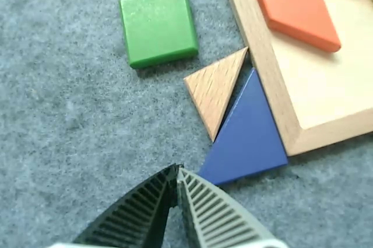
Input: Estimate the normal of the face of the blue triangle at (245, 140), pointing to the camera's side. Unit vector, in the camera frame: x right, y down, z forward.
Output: [-0.11, -0.12, -0.99]
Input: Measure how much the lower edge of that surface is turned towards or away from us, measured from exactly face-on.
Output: 3 degrees towards.
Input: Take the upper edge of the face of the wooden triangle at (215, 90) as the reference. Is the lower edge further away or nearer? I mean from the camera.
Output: Nearer.
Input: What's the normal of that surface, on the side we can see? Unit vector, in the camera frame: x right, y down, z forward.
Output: [-0.10, -0.13, -0.99]
